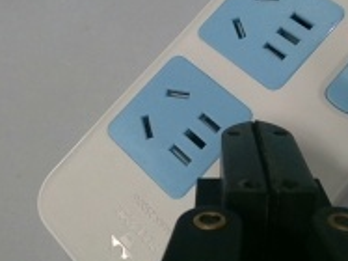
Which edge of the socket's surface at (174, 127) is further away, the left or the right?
the left edge
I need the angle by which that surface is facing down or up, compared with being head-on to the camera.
19 degrees up
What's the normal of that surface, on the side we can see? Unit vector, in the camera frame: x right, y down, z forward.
x=-0.30, y=-0.30, z=-0.90
